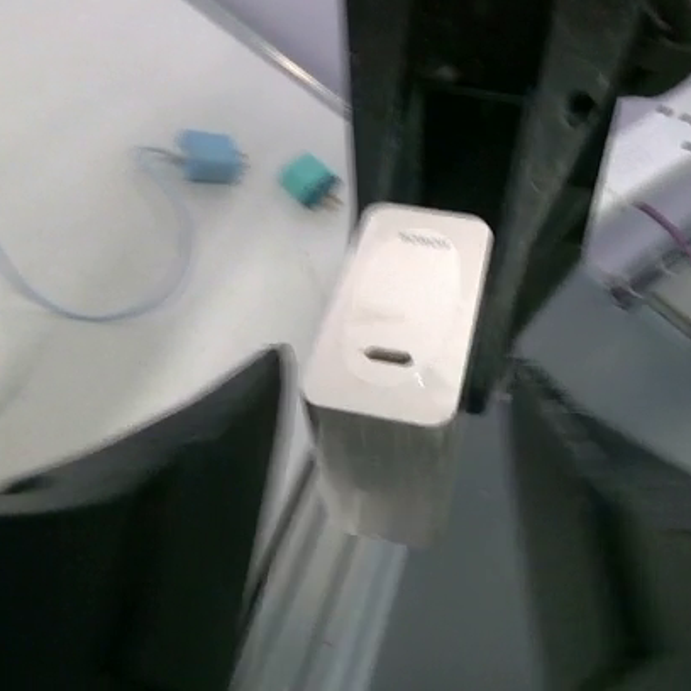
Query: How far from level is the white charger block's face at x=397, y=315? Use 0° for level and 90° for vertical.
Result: 33°
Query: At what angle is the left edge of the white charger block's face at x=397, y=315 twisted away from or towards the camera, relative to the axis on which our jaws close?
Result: Towards by 1°
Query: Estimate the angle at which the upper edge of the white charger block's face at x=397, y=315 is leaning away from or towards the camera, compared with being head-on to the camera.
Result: Away by 38°
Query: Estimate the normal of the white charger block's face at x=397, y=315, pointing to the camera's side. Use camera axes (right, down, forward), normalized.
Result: x=-0.08, y=-0.58, z=-0.81
